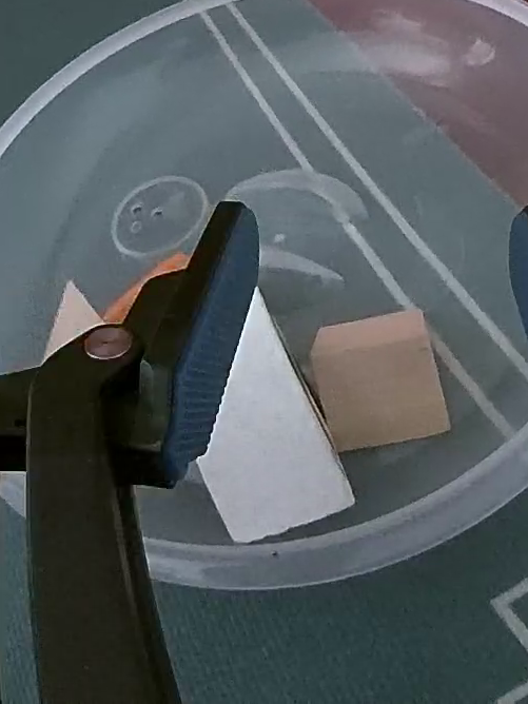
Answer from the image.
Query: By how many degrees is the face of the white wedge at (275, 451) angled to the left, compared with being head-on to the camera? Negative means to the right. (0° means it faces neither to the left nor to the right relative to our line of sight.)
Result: 7
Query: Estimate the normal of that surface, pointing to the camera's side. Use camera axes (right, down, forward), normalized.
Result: (-0.14, -0.07, -0.99)
